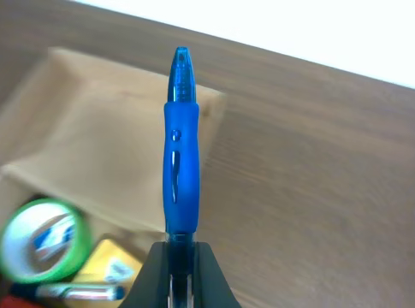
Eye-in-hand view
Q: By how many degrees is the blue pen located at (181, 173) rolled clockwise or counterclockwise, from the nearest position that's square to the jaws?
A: 0 deg
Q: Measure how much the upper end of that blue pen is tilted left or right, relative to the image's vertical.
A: 1 deg right
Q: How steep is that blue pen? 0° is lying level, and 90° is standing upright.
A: 25 deg
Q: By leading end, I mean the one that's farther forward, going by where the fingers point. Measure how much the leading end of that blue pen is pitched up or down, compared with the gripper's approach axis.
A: 64 deg up
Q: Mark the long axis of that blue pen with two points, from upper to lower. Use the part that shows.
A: (182, 47) and (180, 306)
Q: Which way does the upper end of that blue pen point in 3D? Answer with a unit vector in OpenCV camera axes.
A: (0.01, -1.00, 0.02)
